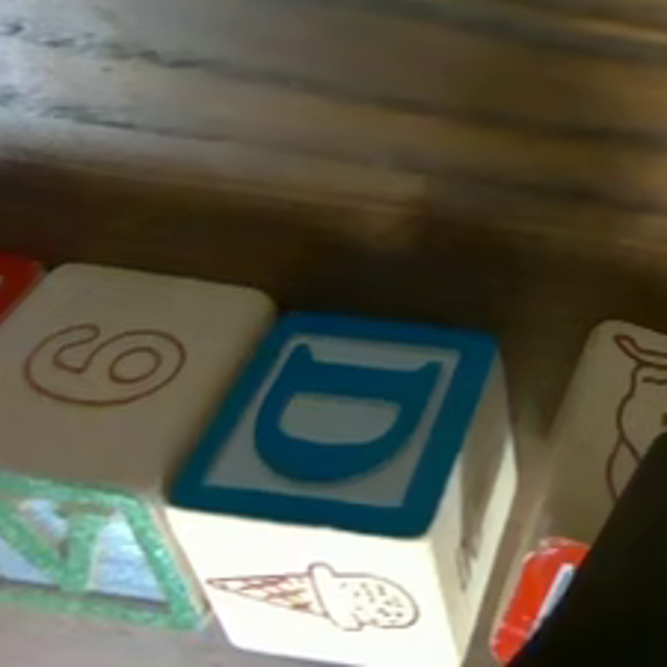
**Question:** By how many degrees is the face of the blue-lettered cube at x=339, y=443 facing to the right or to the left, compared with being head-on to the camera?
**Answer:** 11 degrees to the left

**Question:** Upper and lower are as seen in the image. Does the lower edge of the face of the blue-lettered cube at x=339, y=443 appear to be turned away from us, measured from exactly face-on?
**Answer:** no

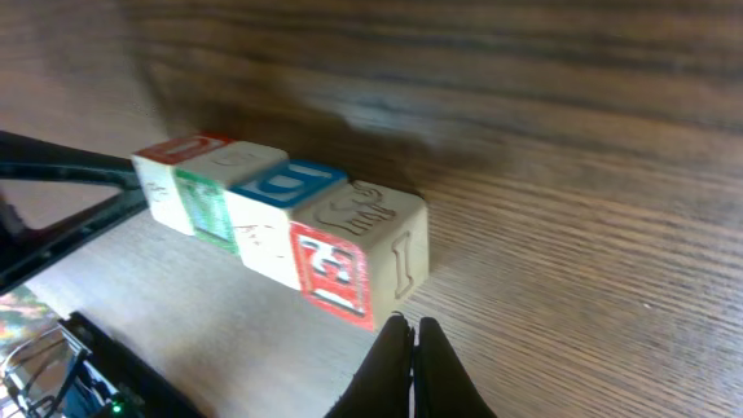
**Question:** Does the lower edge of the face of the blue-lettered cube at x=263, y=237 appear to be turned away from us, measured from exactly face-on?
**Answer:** yes

